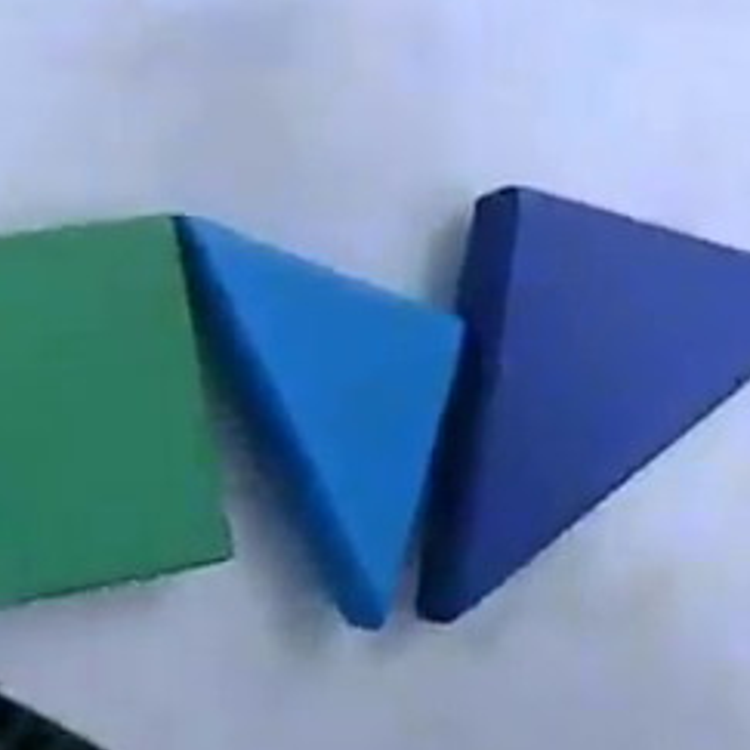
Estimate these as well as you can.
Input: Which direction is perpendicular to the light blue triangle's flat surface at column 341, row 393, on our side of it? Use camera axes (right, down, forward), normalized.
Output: (0.50, -0.06, -0.87)
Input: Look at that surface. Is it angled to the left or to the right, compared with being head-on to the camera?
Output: To the right.
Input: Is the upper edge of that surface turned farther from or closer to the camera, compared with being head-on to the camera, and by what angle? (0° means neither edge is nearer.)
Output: 3° farther from the camera.
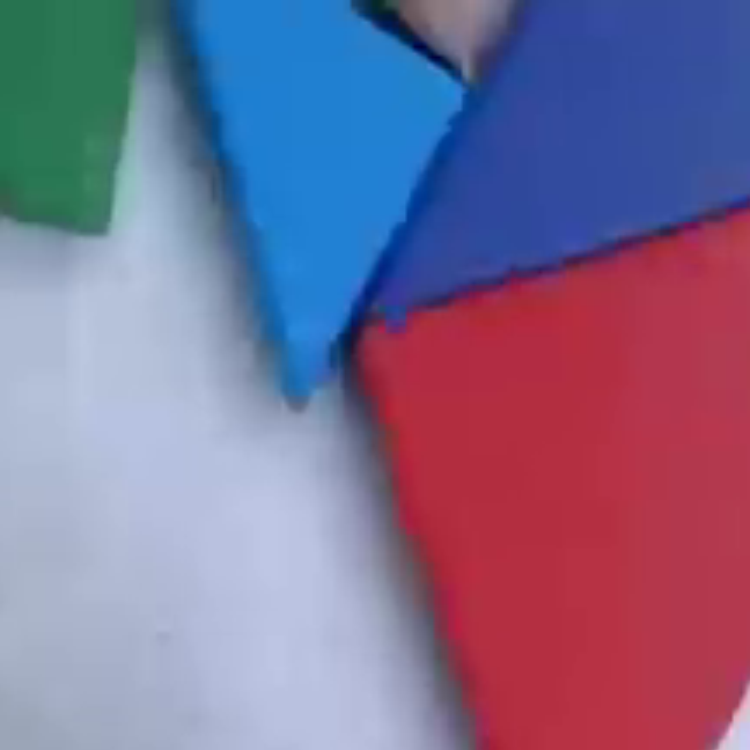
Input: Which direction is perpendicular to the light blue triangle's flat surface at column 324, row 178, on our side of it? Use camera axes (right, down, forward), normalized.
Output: (0.06, -0.20, -0.98)
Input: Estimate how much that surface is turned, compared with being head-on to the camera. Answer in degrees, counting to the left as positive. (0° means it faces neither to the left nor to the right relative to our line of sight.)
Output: -2
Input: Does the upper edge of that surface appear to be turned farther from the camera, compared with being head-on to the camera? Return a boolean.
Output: True
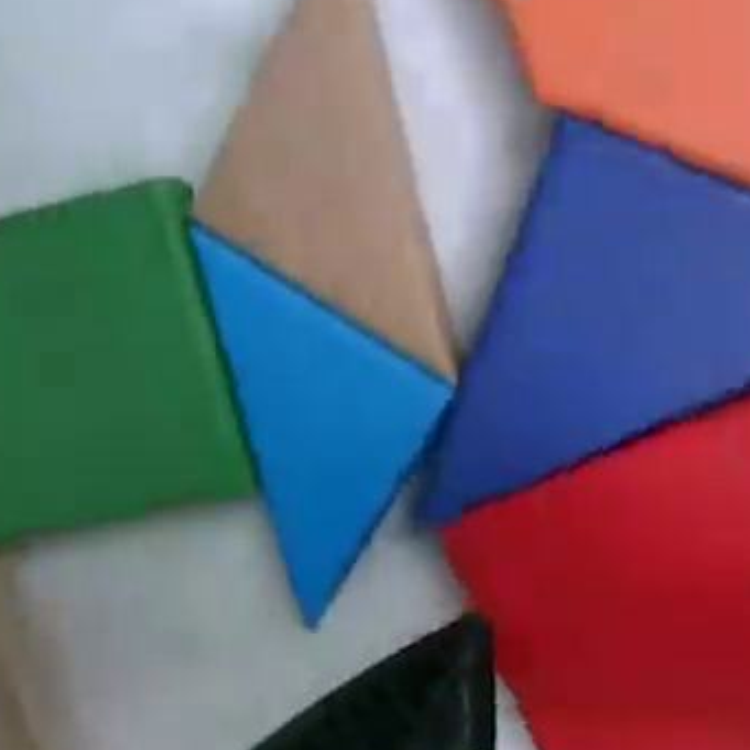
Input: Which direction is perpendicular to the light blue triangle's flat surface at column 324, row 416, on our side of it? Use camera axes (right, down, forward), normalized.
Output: (-0.28, 0.23, -0.93)
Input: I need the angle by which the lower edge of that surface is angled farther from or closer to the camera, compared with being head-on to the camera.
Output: 16° farther from the camera.
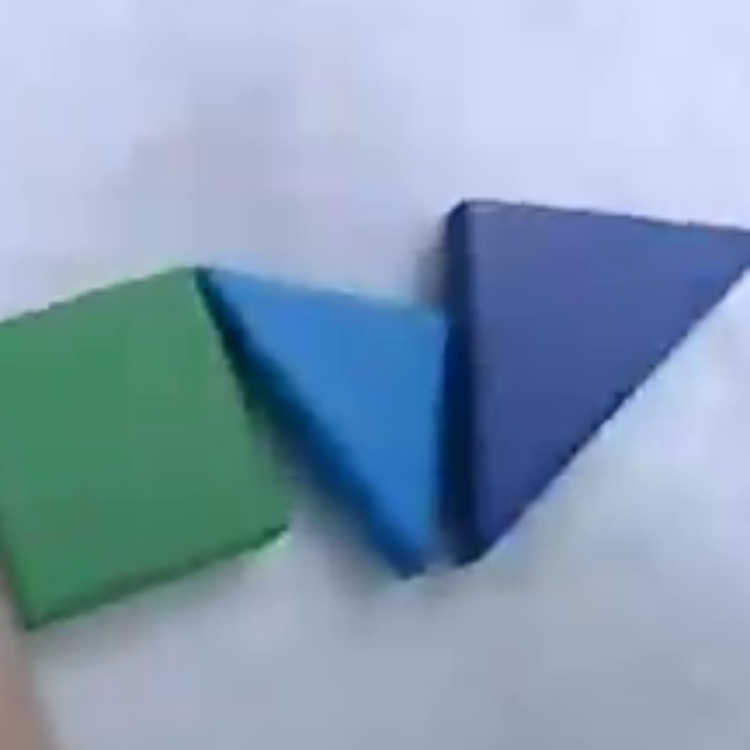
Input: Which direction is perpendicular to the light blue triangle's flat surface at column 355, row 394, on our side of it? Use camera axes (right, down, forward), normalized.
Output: (0.38, -0.30, -0.88)
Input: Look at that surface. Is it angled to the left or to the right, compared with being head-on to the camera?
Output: To the right.
